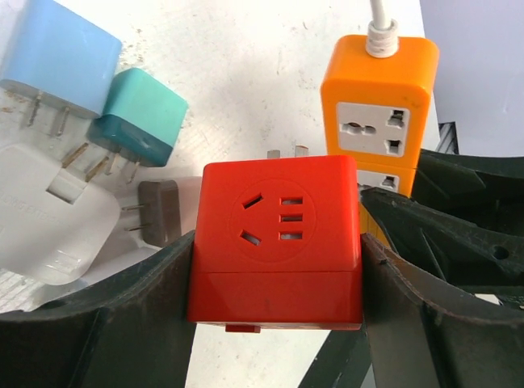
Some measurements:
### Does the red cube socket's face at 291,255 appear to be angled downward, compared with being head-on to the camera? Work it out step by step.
Normal (right, down, forward): x=-0.17, y=-0.36, z=-0.92
Result: No.

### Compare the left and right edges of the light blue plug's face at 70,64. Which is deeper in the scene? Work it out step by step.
Normal (right, down, forward): x=0.70, y=0.06, z=-0.71
Result: Right.

